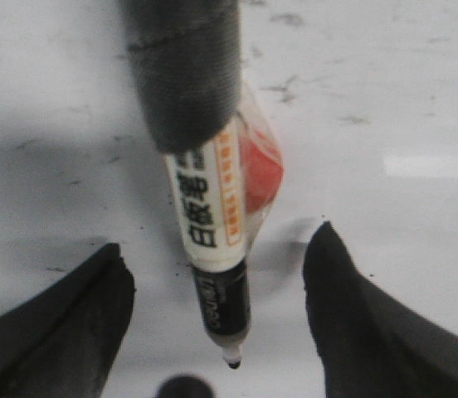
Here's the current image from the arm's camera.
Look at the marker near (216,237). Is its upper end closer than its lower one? Yes
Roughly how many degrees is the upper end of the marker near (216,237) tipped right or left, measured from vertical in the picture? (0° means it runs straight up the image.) 7° left
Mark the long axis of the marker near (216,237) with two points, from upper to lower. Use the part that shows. (201,119) and (233,368)
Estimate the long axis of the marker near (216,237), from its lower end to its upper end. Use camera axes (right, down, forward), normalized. [-0.07, -0.75, -0.66]
